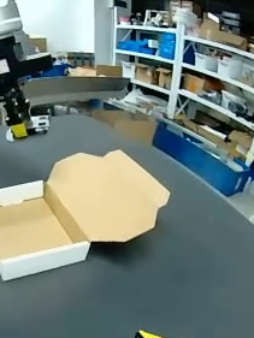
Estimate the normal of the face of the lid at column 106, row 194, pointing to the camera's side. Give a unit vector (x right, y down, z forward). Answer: (-0.02, -0.81, -0.59)
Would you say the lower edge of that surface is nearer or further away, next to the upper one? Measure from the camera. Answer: Nearer
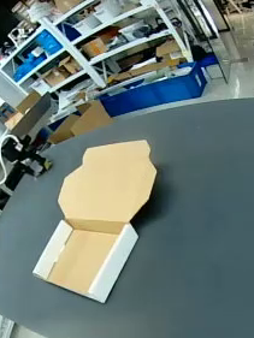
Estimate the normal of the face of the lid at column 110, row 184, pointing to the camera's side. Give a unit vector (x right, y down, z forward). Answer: (-0.58, -0.47, -0.66)
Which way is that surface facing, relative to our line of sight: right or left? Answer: Left
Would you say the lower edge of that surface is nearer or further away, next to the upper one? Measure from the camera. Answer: Nearer
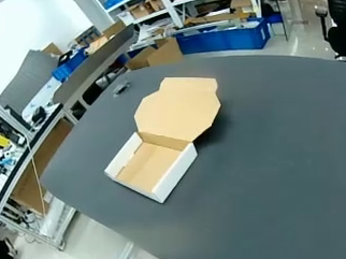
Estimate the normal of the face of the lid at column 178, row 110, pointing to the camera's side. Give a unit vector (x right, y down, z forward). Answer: (-0.55, -0.47, -0.69)
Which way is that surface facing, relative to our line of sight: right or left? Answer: Left
